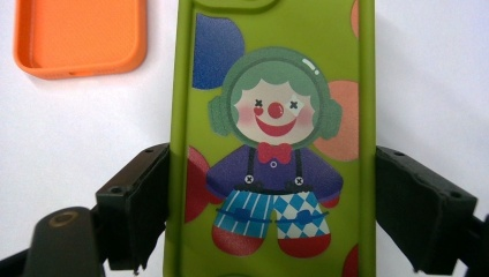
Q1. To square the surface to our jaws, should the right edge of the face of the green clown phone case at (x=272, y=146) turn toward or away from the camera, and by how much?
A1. Turn it away from the camera by 1°.

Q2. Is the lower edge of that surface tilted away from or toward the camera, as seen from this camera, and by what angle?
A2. Toward by 4°.

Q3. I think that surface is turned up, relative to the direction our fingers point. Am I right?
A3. Yes.

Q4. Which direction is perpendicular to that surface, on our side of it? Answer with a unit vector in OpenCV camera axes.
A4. (-0.02, -0.09, -1.00)

